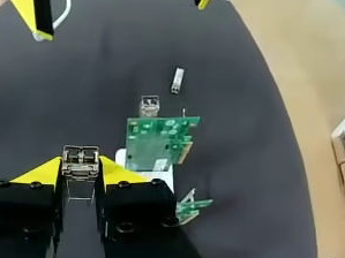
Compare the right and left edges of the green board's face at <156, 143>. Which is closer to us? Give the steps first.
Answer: Normal (right, down, forward): [0.13, 0.84, -0.52]
Result: left
